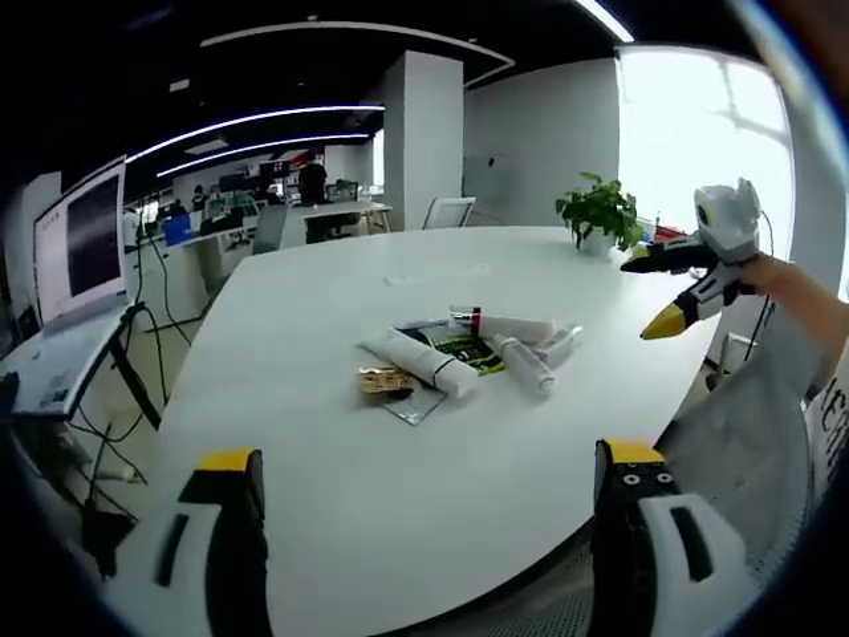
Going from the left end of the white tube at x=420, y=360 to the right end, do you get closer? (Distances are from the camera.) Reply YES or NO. YES
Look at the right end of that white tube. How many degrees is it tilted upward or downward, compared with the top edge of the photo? Downward by 26 degrees
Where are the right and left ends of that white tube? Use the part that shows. x=475, y=386 and x=366, y=333
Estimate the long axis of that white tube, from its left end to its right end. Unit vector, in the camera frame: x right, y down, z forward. [0.69, 0.24, -0.68]
